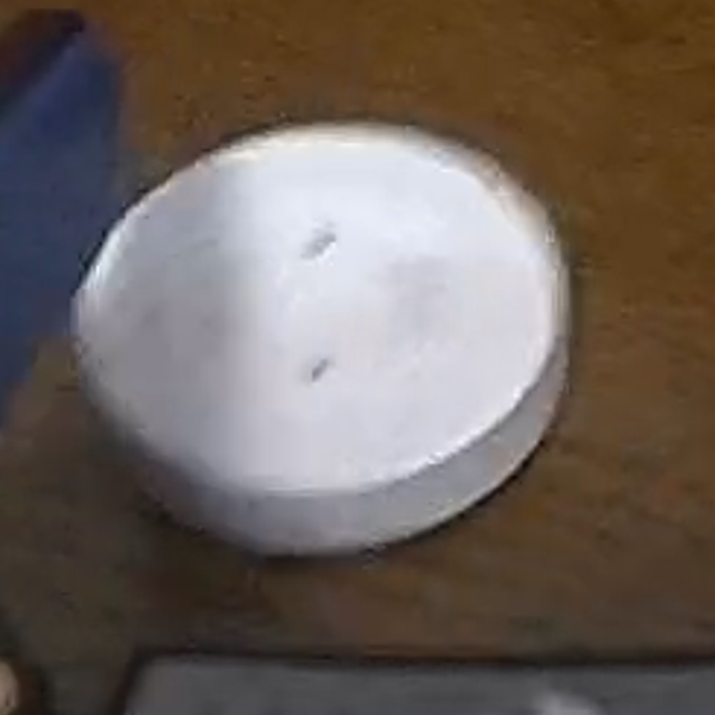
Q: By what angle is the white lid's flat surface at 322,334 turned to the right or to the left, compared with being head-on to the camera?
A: 4 degrees to the left
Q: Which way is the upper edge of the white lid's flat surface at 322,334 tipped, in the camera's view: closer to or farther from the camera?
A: Farther from the camera
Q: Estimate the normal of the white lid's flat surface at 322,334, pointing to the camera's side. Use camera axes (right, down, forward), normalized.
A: (-0.05, -0.47, -0.88)
